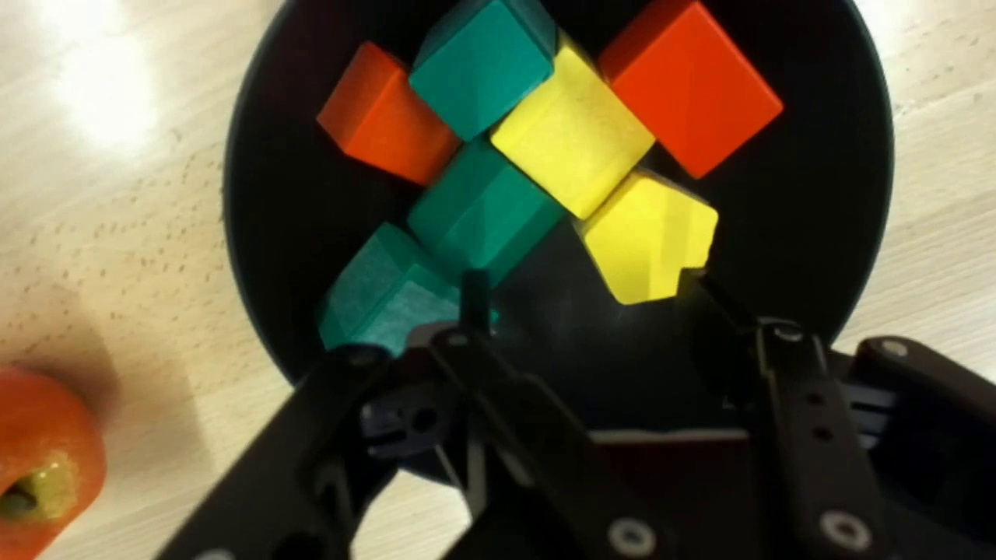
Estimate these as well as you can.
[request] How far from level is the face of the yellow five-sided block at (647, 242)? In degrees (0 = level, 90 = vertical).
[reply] 4 deg.
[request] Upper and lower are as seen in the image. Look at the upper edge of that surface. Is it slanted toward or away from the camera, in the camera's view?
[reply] Toward.
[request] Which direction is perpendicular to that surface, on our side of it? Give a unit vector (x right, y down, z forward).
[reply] [-0.05, 0.43, -0.90]
